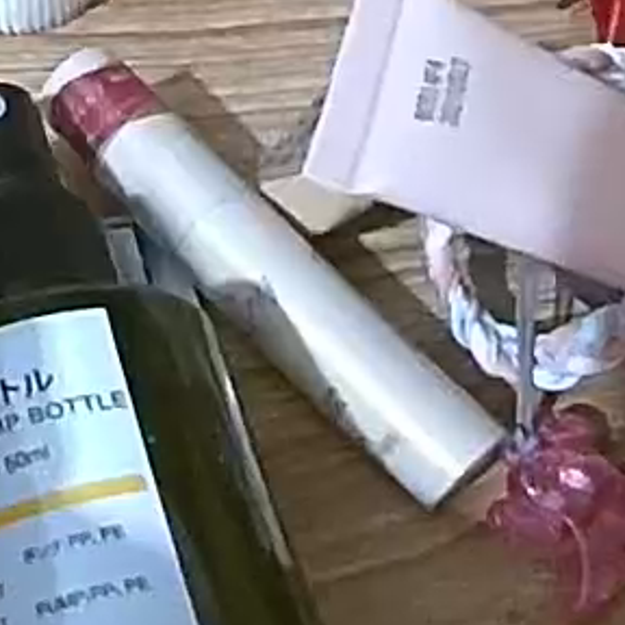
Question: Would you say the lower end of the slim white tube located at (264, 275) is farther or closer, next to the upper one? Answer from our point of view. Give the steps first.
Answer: Ends: lower (473, 476); upper (62, 63)
Axis, upper to lower (right, down, forward): (0.68, 0.70, -0.22)
Result: closer

